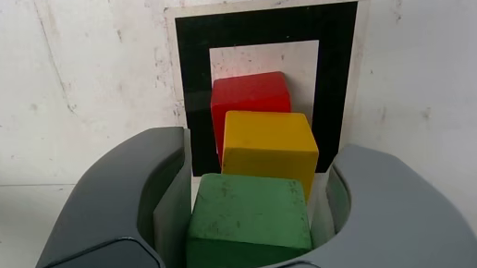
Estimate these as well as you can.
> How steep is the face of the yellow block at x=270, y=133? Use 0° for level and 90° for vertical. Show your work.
Normal (right, down, forward): (0.06, -0.89, -0.46)
Up: (0.02, 0.45, -0.89)
Result: 89°.
